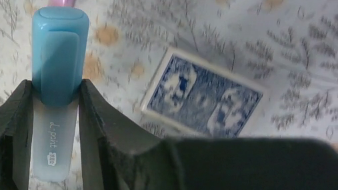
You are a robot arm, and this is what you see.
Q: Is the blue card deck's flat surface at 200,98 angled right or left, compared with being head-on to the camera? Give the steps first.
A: Normal (right, down, forward): (0.10, 0.26, -0.96)
Result: Right
